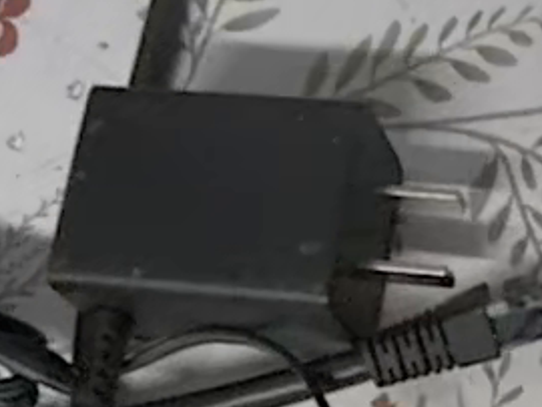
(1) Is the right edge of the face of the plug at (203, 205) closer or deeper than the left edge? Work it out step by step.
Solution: Normal (right, down, forward): [-0.34, -0.34, -0.87]
Result: closer
